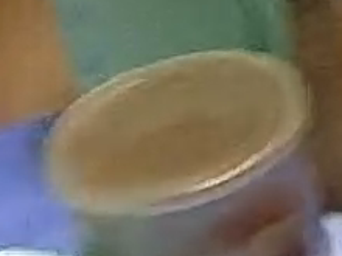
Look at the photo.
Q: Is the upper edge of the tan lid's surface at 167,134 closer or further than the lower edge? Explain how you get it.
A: Normal (right, down, forward): x=-0.26, y=-0.82, z=-0.51
Result: Further.
